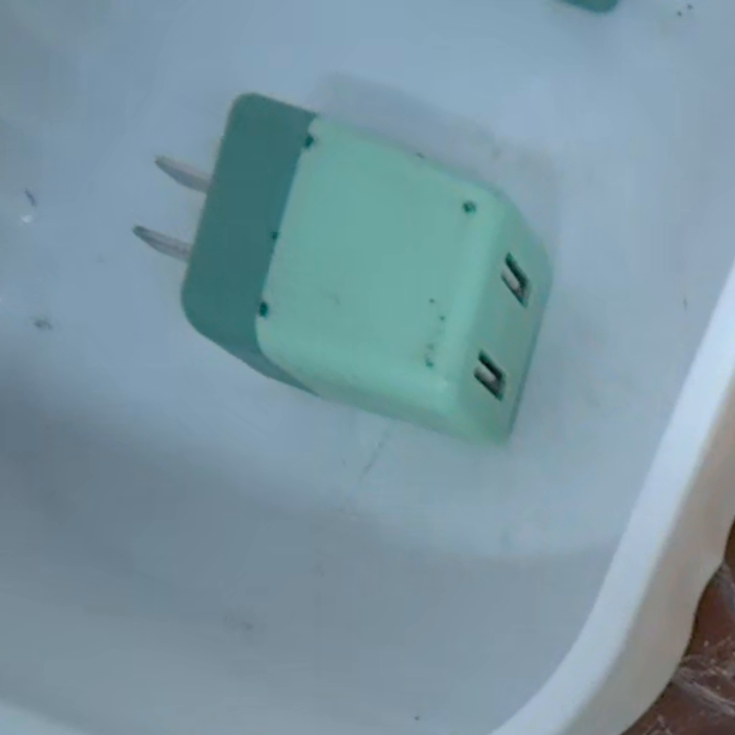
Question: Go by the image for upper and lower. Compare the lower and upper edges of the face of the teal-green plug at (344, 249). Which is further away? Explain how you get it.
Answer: Normal (right, down, forward): (-0.42, -0.32, -0.85)
Result: upper

